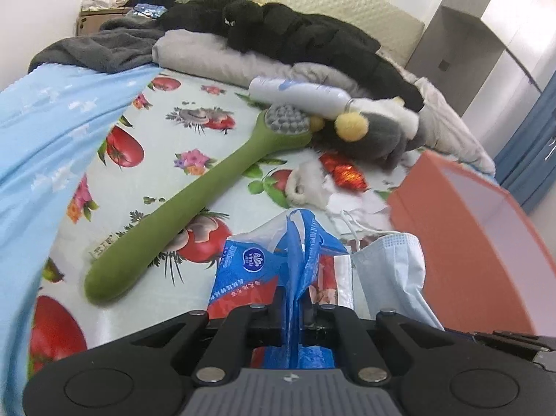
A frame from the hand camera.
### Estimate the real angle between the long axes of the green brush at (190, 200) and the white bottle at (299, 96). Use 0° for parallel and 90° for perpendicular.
76°

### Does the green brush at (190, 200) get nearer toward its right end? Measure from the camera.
no

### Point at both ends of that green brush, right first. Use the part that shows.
(304, 111) and (89, 301)

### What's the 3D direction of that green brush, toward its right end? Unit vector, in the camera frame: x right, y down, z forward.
(0.40, -0.53, 0.74)

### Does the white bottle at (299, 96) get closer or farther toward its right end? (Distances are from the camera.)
closer

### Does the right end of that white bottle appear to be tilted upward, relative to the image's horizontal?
no

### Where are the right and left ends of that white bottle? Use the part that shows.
(348, 108) and (249, 86)

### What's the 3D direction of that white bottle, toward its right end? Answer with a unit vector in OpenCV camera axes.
(0.79, 0.39, -0.47)

